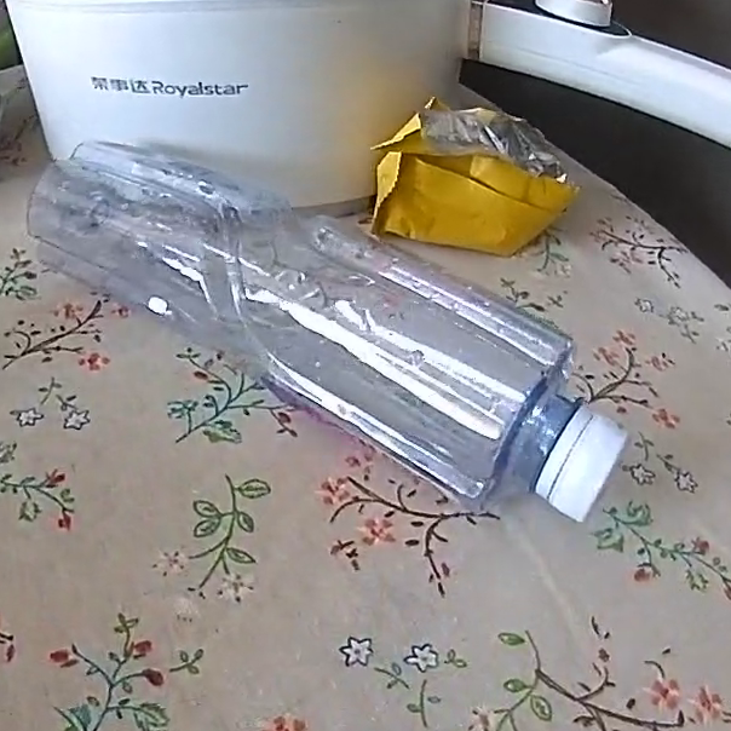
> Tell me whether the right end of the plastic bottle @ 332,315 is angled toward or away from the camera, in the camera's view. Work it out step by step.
Ends: right 604,486; left 40,180
Axis, left to right (right, down, forward): x=0.80, y=0.46, z=-0.39
Result: Toward
